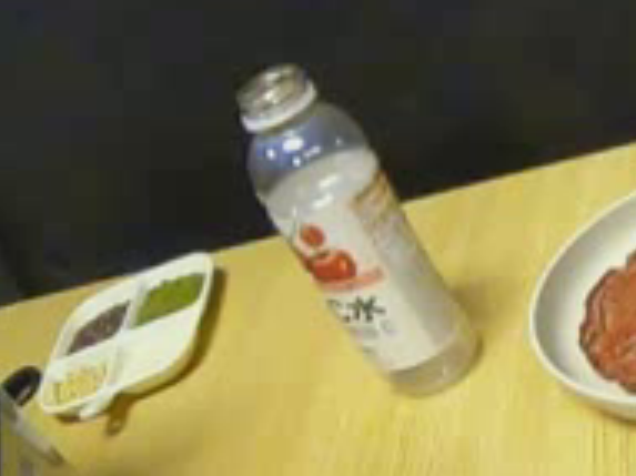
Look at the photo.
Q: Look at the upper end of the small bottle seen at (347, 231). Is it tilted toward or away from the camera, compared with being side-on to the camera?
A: toward the camera
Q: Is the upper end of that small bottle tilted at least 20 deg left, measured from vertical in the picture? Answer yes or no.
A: yes
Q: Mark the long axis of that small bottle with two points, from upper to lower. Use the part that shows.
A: (263, 72) and (446, 384)
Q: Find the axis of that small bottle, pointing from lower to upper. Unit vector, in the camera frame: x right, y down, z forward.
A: x=-0.47, y=-0.83, z=-0.31
